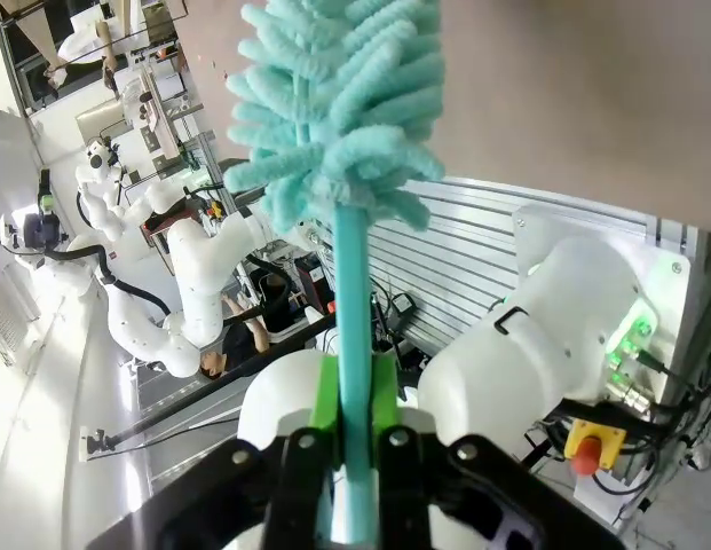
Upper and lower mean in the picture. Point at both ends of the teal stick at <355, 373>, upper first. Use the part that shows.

<351, 205> and <359, 542>

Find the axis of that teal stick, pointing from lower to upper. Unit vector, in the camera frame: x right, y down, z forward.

x=-0.03, y=-1.00, z=-0.09

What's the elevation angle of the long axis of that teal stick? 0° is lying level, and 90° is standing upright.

26 deg.

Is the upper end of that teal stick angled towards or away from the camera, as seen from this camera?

Towards.

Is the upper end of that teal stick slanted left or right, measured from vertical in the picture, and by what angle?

1 deg left.

